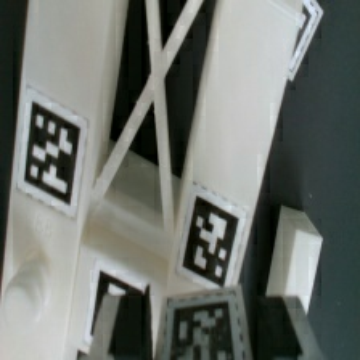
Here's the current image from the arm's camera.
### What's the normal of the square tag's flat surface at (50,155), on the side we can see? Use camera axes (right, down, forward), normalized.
x=0.00, y=0.27, z=-0.96

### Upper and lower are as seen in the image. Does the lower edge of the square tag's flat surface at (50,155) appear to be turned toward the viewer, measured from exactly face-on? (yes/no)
no

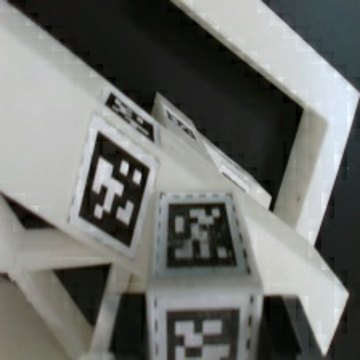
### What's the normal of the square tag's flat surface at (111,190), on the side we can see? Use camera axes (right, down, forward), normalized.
x=0.14, y=0.28, z=-0.95

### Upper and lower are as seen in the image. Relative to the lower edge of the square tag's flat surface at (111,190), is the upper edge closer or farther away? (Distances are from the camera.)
closer

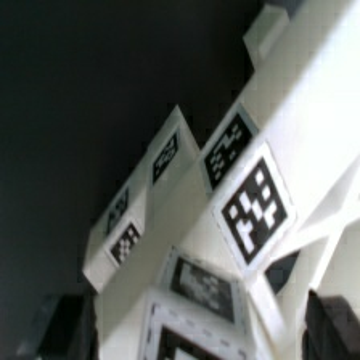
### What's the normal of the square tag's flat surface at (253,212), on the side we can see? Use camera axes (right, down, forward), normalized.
x=0.09, y=0.39, z=-0.92

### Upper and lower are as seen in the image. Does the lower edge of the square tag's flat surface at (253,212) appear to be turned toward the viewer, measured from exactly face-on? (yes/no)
no

